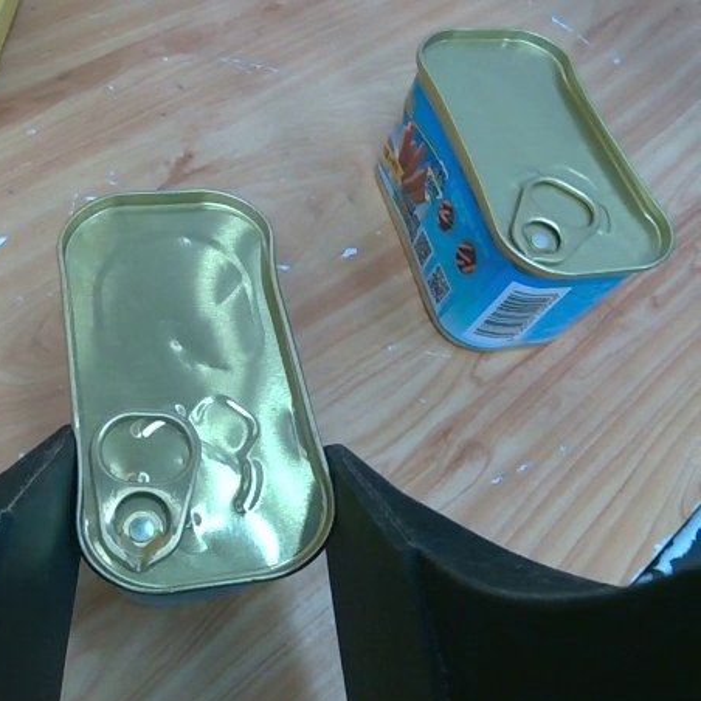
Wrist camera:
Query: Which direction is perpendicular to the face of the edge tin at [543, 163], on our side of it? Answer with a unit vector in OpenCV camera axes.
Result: (0.30, -0.47, -0.83)
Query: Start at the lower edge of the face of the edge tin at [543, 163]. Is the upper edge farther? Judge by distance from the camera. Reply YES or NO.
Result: YES
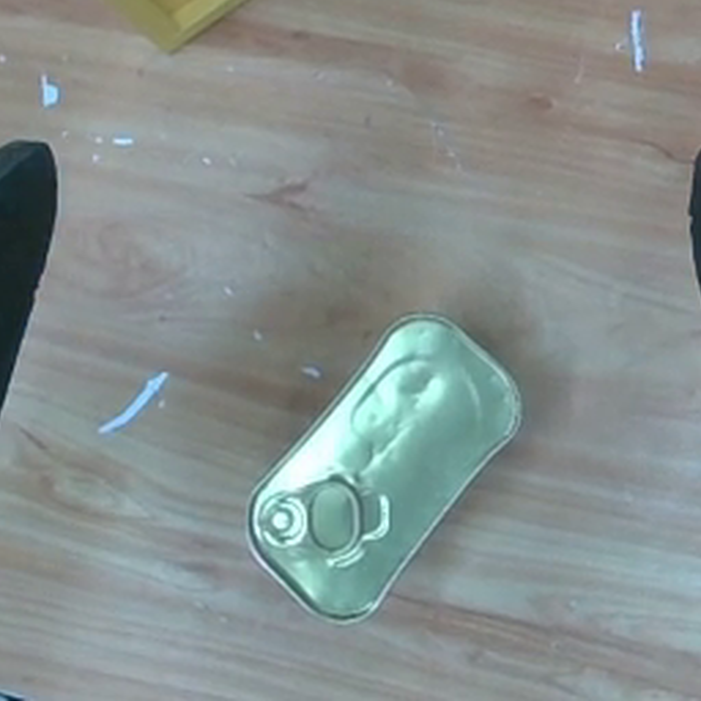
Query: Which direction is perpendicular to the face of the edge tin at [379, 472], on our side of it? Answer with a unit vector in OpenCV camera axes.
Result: (-0.14, -0.01, -0.99)
